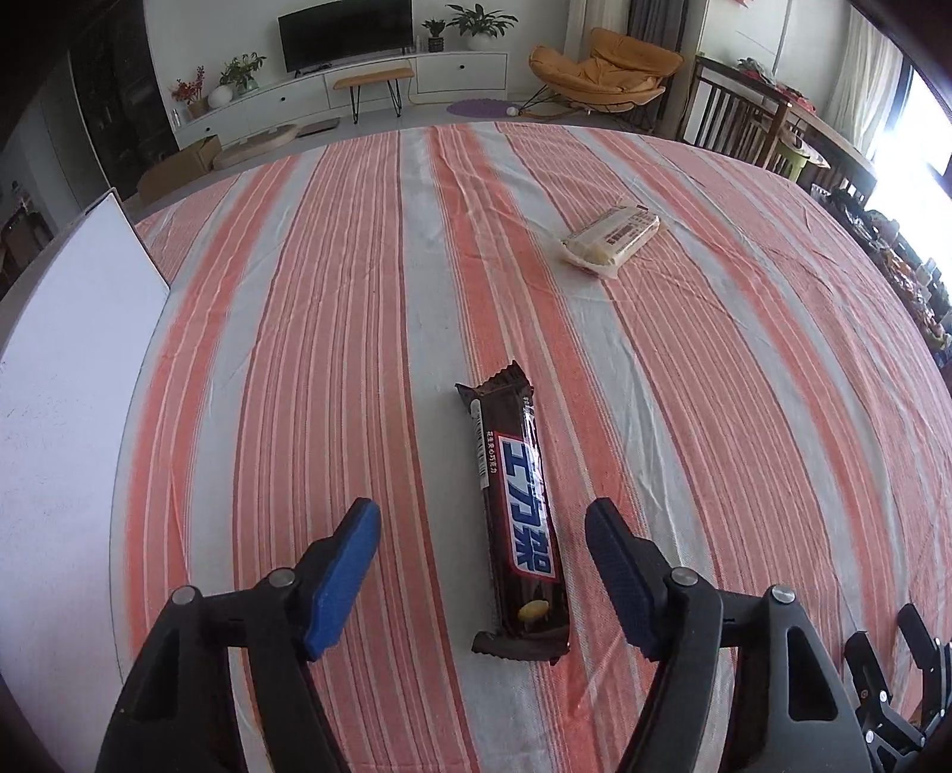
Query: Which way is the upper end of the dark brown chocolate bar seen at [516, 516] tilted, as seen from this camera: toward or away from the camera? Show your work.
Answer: Ends: upper [491, 364]; lower [538, 665]
Axis, lower to upper (right, down, forward): (-0.11, -0.83, 0.55)
Result: Away.
